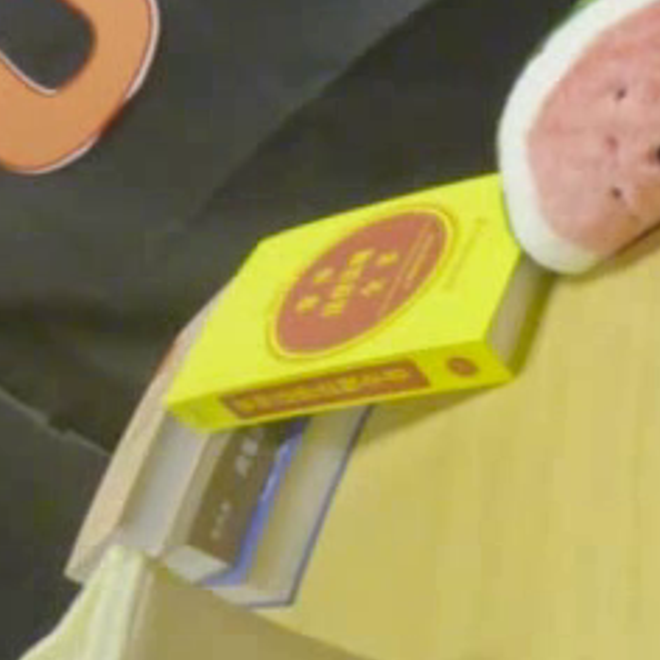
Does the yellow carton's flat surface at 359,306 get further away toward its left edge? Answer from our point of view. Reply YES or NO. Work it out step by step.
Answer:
Normal (right, down, forward): x=-0.56, y=-0.61, z=-0.56
Result: YES
